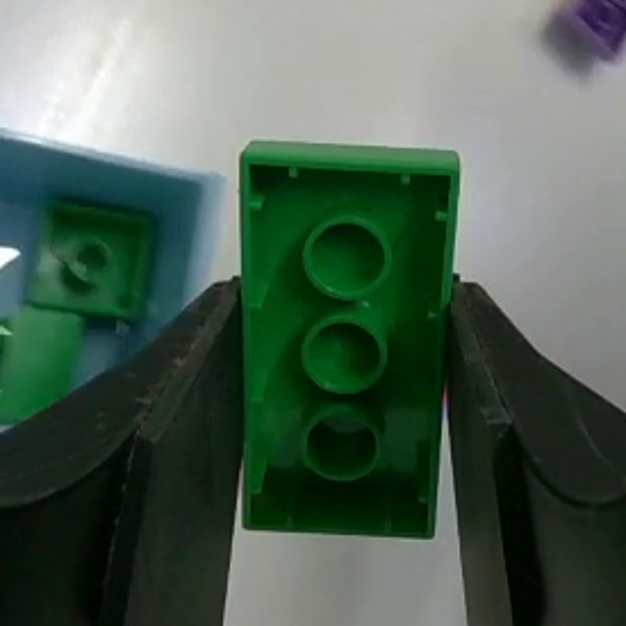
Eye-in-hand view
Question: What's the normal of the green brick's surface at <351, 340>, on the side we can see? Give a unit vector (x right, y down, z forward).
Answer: x=-0.06, y=0.31, z=-0.95

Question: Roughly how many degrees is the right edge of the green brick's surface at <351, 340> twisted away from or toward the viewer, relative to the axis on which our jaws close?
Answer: Away by 1°.

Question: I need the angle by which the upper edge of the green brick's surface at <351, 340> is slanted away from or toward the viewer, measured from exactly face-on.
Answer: Toward by 20°.

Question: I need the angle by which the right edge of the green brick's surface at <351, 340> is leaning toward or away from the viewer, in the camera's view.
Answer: Toward by 1°.

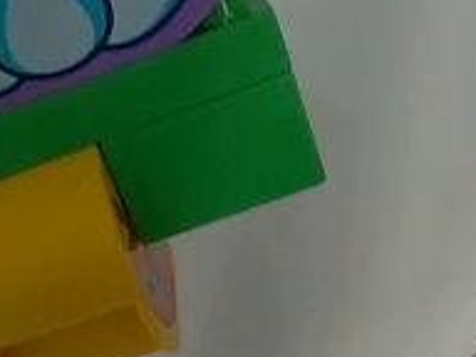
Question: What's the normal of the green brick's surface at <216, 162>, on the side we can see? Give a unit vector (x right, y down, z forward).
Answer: x=0.11, y=0.35, z=-0.93

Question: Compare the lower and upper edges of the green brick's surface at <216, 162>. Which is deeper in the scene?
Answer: Lower.

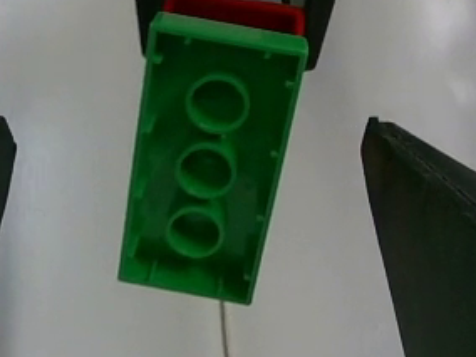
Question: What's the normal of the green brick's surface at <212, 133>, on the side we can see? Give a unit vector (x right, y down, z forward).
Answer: x=-0.04, y=0.57, z=-0.82

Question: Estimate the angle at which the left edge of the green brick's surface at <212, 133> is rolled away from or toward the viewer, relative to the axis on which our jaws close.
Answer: Away by 4°.

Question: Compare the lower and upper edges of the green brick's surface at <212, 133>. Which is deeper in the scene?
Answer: Lower.

